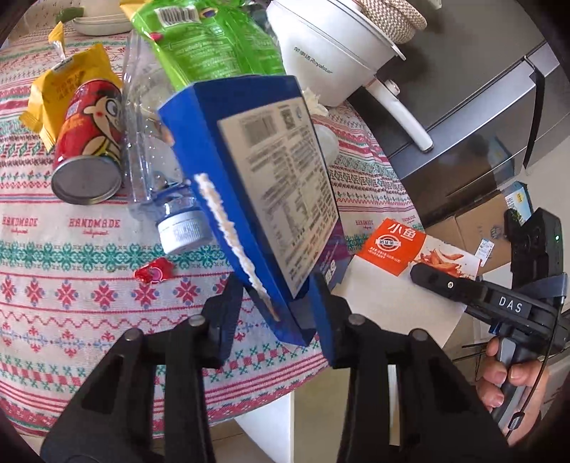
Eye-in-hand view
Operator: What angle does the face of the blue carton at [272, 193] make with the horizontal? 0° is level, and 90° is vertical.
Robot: 28 deg.
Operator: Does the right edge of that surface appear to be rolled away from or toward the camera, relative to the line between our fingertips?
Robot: Away.
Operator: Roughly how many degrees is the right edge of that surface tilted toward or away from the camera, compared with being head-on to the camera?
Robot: Away by 52 deg.
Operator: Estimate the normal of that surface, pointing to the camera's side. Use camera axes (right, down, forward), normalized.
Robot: (0.82, 0.02, -0.57)
